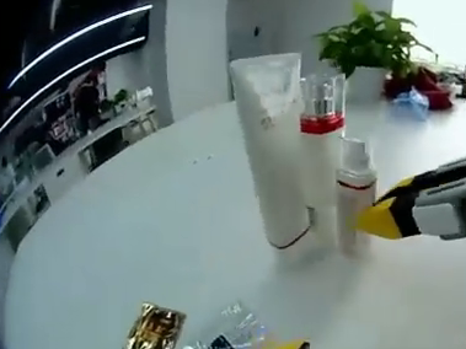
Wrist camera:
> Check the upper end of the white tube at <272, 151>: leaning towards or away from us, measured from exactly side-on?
towards
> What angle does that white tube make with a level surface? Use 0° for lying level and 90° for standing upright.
88 deg
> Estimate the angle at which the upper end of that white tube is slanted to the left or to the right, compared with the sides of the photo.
left by 8 deg
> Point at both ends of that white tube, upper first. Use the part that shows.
<264, 55> and <290, 247>
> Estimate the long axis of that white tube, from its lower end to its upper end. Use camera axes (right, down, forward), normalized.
(-0.25, -0.89, -0.38)
